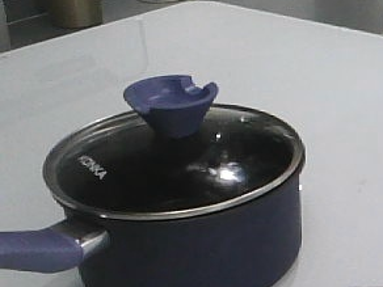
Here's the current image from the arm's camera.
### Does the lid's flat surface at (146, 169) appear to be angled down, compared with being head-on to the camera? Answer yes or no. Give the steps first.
Normal (right, down, forward): [-0.18, -0.83, -0.53]
Result: No.

